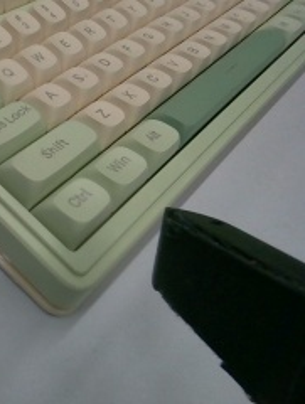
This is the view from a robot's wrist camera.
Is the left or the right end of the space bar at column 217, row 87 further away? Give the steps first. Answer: Ends: left column 166, row 132; right column 281, row 31
Axis, right to left (right, down, forward): x=-0.44, y=0.51, z=-0.74
Result: right
